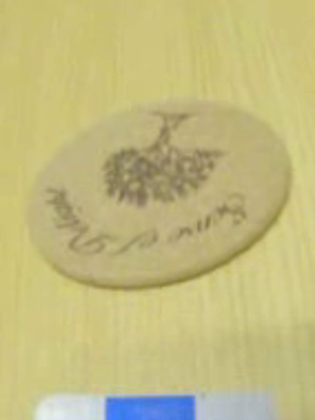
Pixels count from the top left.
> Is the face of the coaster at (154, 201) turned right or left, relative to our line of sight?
Left
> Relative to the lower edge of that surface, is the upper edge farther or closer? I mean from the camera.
Farther
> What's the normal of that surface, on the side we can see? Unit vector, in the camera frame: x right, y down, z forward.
[-0.26, -0.63, -0.73]
